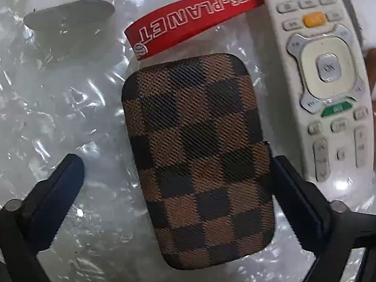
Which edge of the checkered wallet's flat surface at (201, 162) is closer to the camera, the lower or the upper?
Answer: Upper
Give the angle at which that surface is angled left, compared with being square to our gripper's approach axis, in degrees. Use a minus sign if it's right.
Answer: 0
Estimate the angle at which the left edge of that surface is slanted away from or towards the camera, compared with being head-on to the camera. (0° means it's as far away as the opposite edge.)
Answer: 6° towards
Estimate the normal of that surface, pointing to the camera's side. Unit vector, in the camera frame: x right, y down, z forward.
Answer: (0.05, 0.12, -0.99)
